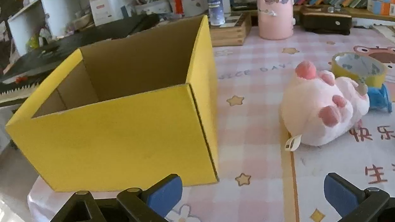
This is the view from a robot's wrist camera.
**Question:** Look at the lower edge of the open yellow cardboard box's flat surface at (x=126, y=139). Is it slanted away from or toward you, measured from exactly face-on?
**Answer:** Away from me

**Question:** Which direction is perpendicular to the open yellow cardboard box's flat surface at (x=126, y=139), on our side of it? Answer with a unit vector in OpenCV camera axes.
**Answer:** [-0.05, 0.61, -0.79]

